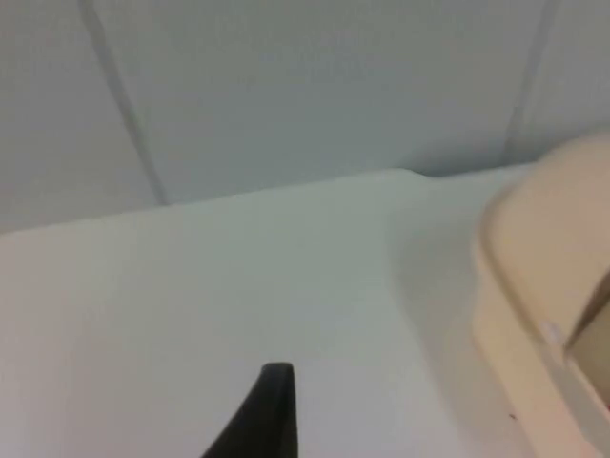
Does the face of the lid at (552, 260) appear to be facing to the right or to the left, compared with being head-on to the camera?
To the left.
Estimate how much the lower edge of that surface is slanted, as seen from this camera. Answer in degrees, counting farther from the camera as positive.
-5
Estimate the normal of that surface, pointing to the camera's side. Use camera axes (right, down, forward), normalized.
[-0.96, -0.07, -0.27]
